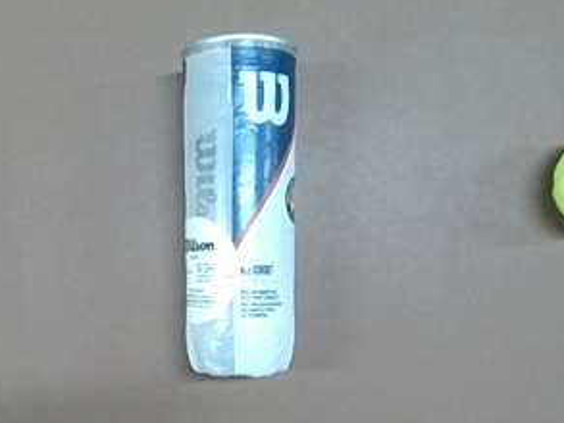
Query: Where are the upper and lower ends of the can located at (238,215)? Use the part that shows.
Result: (240,35) and (236,375)
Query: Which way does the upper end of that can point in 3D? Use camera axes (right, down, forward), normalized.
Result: x=0.01, y=-1.00, z=0.05
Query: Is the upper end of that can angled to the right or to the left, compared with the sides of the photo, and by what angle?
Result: right by 1 degree
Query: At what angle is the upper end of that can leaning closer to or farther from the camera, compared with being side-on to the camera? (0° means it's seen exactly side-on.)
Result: farther by 3 degrees
